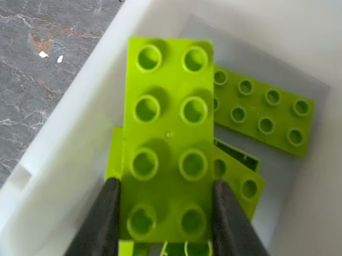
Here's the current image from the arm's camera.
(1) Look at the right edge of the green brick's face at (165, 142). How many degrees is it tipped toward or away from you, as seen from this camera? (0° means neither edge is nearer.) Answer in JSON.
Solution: {"direction": "away", "degrees": 3}
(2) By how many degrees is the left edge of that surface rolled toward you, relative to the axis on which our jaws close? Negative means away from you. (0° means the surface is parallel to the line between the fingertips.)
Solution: 3
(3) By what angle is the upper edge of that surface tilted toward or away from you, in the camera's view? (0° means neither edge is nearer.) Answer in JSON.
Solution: {"direction": "toward", "degrees": 4}
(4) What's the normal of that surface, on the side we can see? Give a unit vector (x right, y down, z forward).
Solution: [0.07, 0.02, -1.00]
